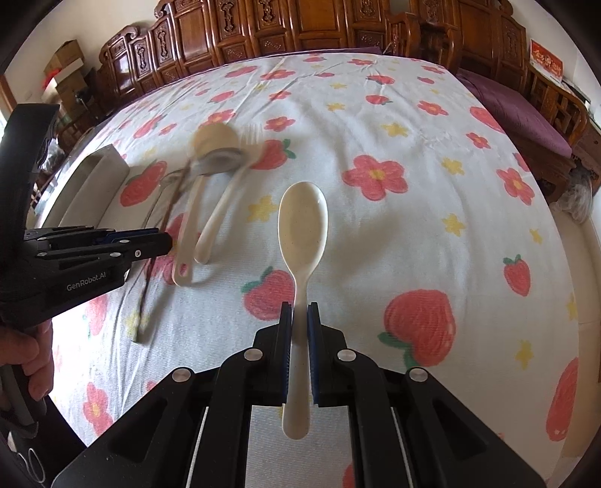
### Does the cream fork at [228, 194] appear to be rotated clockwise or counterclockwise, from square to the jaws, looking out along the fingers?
Clockwise.

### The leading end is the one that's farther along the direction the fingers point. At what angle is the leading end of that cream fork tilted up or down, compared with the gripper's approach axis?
Up by 48°.

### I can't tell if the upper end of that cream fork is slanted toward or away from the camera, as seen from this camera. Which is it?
Away from the camera.

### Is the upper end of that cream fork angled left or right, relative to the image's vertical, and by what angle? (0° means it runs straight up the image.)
Right by 28°.

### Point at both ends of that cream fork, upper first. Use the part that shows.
[266, 128] and [196, 262]

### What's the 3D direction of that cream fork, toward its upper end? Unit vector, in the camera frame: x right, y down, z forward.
(0.22, -0.85, 0.48)

